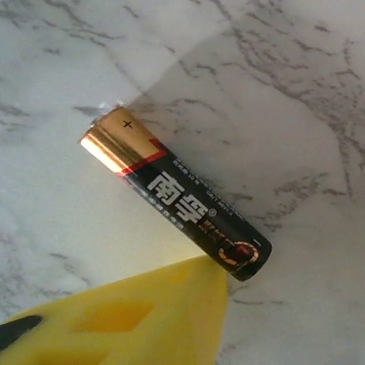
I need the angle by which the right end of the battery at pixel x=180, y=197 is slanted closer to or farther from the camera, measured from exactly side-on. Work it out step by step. Ends: right x=259, y=269; left x=96, y=120
Axis, left to right (right, down, forward): (0.72, 0.69, 0.04)
Result: 4° farther
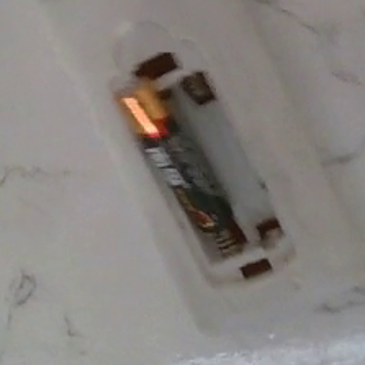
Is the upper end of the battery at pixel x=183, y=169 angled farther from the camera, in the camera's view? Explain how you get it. Ends: upper x=129, y=85; lower x=238, y=253
Axis, lower to upper (right, down, forward): (-0.53, -0.82, -0.22)
Result: nope
